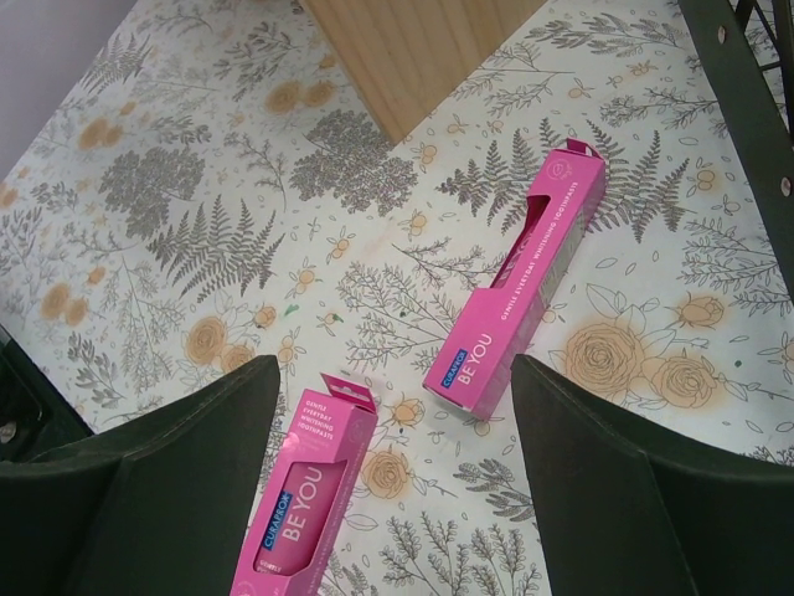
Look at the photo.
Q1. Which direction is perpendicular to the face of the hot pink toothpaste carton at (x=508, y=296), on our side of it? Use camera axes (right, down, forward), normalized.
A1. x=-0.40, y=-0.37, z=-0.84

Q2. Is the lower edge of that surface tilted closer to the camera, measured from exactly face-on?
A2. yes

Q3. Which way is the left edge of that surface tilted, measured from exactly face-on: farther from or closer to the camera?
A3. farther from the camera

